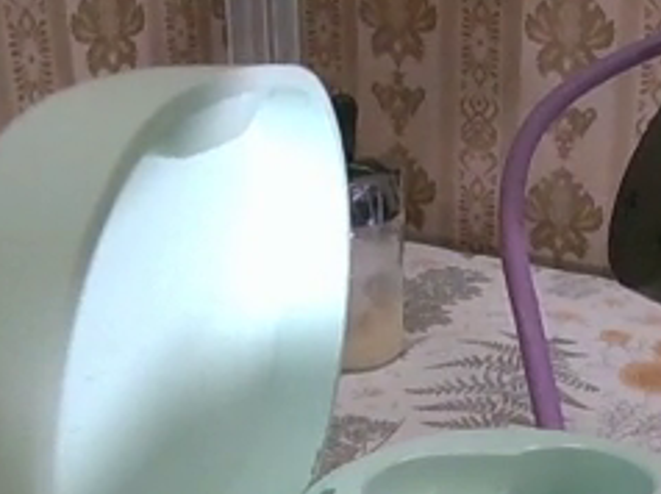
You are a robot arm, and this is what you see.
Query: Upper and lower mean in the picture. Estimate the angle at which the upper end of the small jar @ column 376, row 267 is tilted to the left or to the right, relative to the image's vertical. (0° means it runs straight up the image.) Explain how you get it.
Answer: Ends: upper column 377, row 162; lower column 375, row 371
Result: Right by 1°
